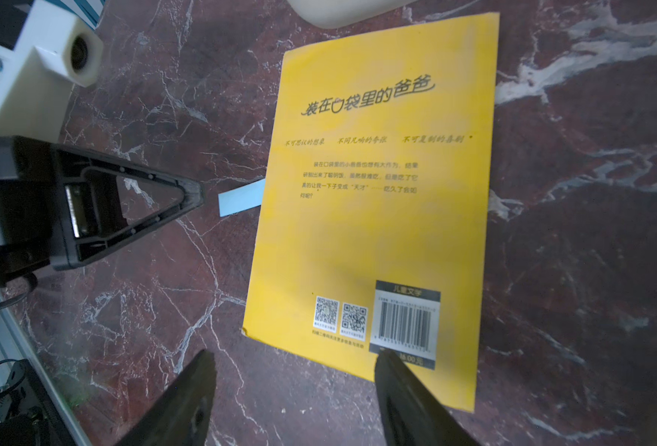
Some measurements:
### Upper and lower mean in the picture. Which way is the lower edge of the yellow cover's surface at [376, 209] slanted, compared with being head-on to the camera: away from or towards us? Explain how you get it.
Normal (right, down, forward): x=-0.26, y=-0.14, z=-0.96
Result: Towards us

